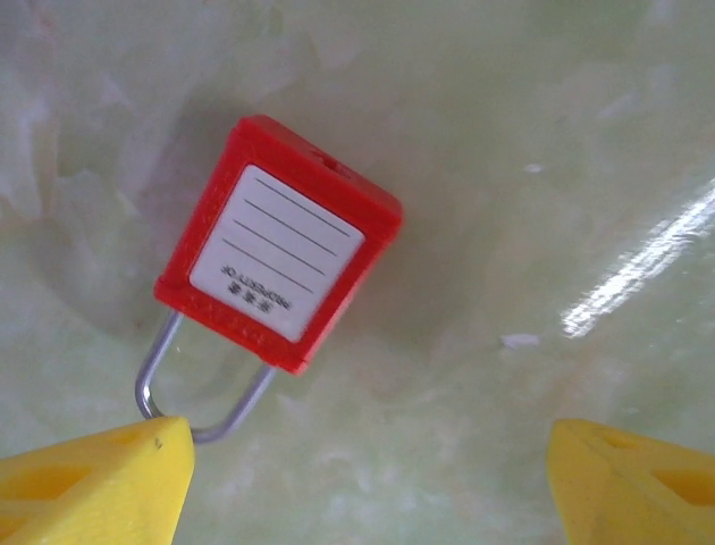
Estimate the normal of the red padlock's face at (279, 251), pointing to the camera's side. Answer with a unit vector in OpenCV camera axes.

[-0.05, 0.34, -0.94]

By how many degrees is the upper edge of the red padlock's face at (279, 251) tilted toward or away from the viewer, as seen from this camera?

Toward the viewer by 18 deg.

